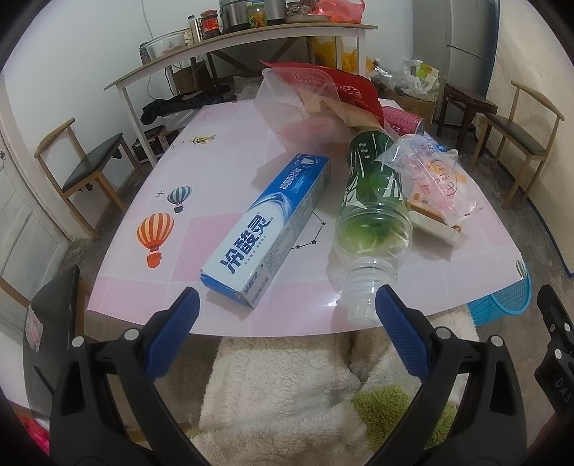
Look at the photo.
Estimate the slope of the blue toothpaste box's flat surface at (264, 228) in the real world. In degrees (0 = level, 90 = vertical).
3°.
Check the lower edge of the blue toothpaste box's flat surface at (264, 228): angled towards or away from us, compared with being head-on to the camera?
Towards.
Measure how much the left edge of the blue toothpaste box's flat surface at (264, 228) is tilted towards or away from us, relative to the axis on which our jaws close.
4° away.
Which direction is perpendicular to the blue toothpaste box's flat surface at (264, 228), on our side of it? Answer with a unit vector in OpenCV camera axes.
[-0.07, -0.62, -0.78]
